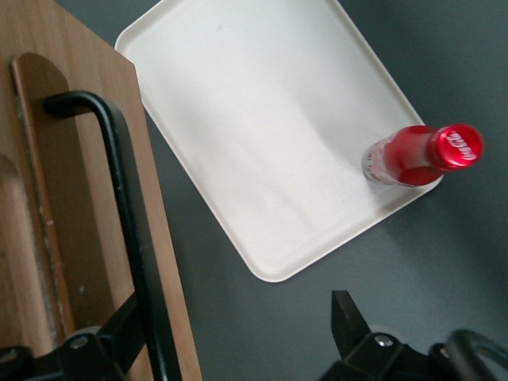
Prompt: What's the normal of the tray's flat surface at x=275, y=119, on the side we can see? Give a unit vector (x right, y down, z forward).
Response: x=-0.13, y=0.04, z=-0.99

